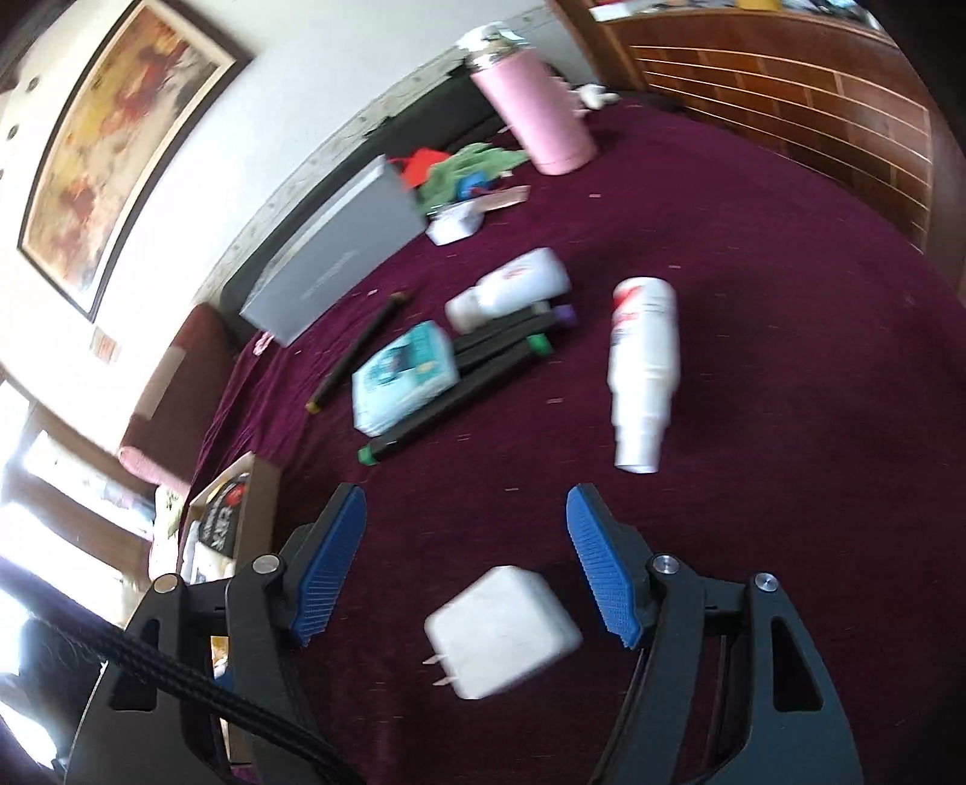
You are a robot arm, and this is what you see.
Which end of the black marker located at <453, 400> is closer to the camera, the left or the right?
right
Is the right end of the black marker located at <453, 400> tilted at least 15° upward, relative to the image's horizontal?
yep
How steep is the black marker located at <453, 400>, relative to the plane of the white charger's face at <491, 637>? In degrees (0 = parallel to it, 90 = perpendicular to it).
0°
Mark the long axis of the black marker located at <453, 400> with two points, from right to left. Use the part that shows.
<546, 337> and <360, 462>
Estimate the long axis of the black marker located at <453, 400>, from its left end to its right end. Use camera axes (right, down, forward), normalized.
[0.81, -0.54, -0.24]
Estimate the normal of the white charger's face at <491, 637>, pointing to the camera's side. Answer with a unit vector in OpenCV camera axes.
[-0.54, -0.50, -0.68]
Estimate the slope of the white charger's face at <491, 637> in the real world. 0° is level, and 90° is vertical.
1°
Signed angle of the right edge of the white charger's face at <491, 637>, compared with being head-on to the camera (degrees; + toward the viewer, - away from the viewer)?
31
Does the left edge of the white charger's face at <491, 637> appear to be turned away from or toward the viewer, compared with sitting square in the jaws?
away
